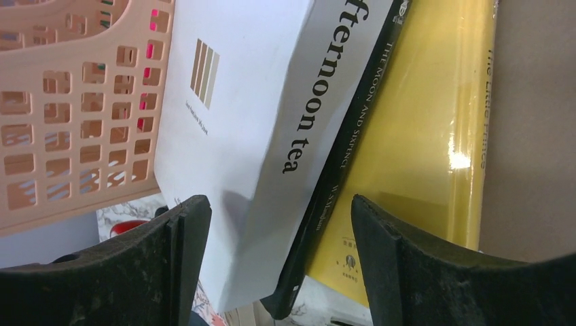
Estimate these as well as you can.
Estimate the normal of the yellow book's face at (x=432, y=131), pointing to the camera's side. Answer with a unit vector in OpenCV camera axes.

x=-0.75, y=0.05, z=-0.66

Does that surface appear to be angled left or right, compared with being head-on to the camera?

Left

